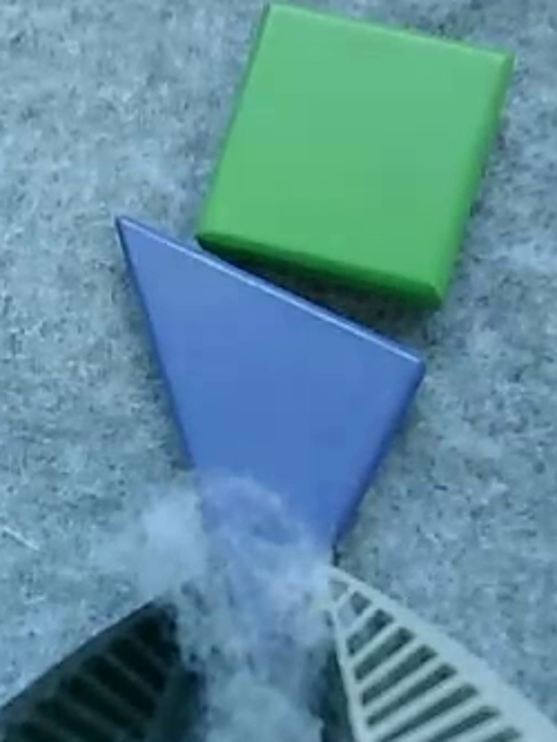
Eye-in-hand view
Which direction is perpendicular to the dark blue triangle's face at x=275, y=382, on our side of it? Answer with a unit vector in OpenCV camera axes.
(-0.11, -0.20, -0.97)

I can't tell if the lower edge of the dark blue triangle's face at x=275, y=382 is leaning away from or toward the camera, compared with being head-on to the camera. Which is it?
Toward.

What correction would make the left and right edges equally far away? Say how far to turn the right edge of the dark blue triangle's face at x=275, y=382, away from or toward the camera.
Turn it 7 degrees away from the camera.

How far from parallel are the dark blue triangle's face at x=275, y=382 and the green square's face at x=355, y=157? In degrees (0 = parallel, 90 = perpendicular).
1 degree.

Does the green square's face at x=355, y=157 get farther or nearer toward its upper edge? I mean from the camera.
Farther.

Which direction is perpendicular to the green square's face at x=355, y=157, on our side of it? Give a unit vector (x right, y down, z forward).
(-0.10, -0.20, -0.97)

